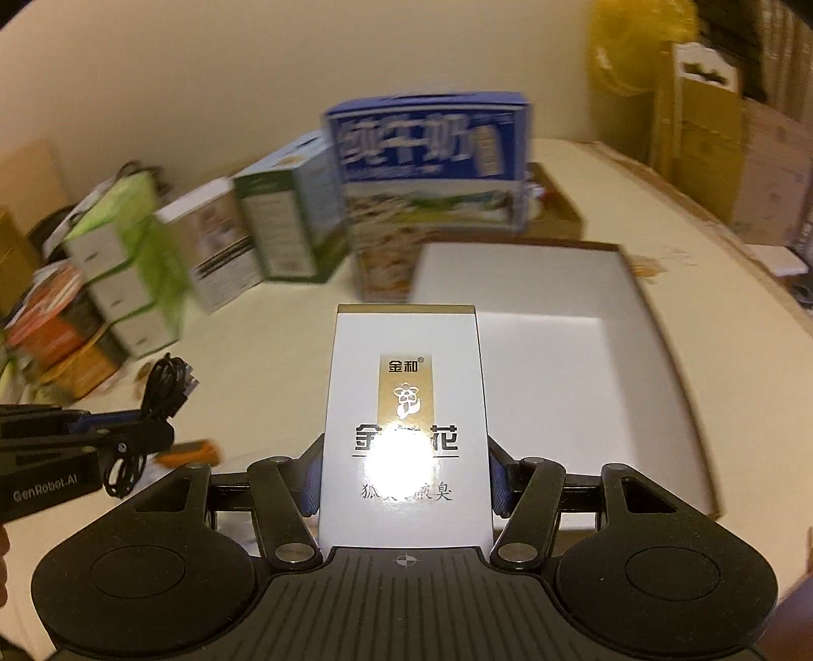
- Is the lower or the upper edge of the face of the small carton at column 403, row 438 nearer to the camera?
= Lower
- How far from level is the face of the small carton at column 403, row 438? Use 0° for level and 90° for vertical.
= 13 deg
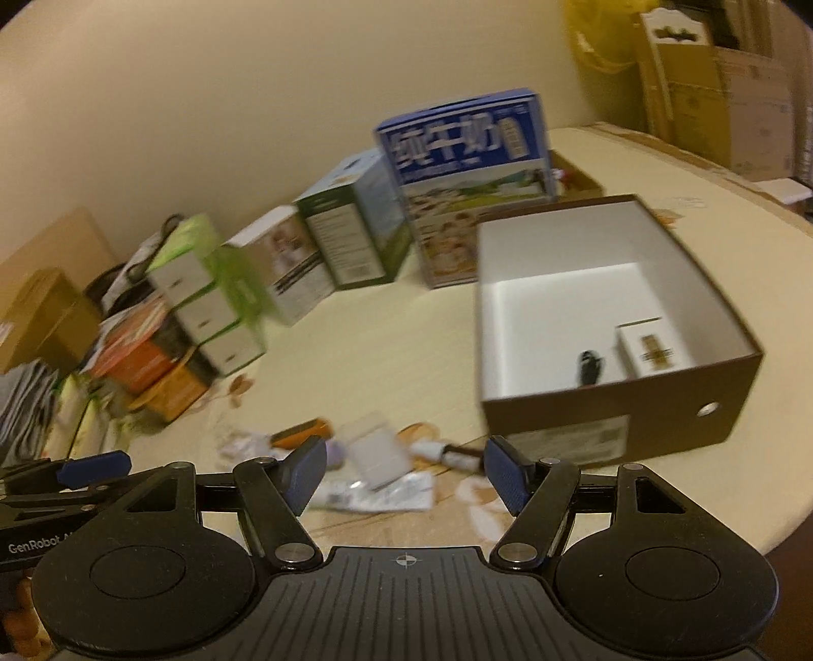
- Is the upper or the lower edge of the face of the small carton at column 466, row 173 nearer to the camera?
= Upper
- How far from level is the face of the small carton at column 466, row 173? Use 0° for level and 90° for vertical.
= 89 deg
